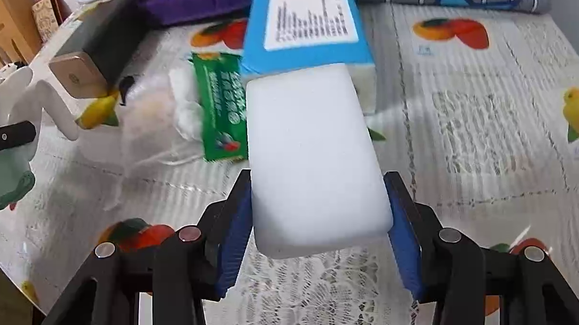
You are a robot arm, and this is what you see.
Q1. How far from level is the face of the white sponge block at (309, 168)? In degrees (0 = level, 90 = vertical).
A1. 5 degrees

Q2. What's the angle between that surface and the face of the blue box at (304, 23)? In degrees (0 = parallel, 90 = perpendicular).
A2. 3 degrees

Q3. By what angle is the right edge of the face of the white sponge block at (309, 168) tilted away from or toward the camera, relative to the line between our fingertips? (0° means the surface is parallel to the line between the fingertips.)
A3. Toward the camera by 5 degrees

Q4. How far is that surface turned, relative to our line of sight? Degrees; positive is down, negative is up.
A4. -23

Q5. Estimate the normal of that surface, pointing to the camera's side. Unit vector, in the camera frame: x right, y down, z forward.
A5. x=-0.17, y=-0.41, z=-0.90

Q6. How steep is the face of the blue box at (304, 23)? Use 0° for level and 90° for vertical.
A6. 2 degrees

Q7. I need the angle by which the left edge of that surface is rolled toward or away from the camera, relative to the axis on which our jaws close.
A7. Away from the camera by 6 degrees

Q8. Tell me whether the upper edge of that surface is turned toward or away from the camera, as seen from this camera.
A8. Away from the camera

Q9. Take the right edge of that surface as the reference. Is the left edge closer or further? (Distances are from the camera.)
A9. Further

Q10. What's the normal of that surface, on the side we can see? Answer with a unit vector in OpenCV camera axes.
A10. x=-0.18, y=-0.46, z=-0.87

